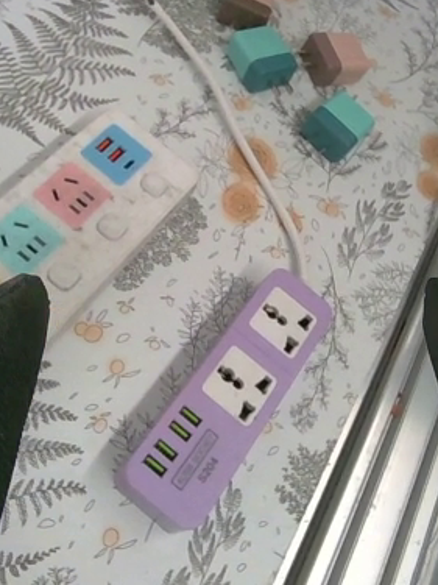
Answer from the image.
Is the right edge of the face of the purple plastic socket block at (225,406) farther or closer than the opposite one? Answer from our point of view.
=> Farther.
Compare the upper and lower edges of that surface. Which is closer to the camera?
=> The lower edge.
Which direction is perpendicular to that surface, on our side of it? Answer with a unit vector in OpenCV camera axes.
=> (0.30, -0.36, -0.88)
